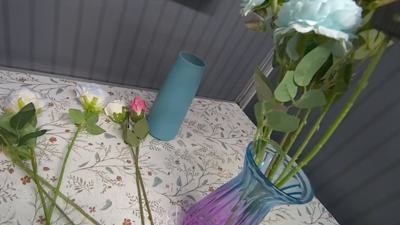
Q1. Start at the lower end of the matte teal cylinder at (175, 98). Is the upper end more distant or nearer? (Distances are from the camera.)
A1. nearer

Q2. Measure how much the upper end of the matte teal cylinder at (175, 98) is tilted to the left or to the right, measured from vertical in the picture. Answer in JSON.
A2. {"direction": "right", "degrees": 25}

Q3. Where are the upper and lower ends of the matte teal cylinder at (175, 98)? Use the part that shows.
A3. (195, 54) and (156, 138)

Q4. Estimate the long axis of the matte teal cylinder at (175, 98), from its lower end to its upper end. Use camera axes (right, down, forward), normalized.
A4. [0.46, -0.79, -0.41]

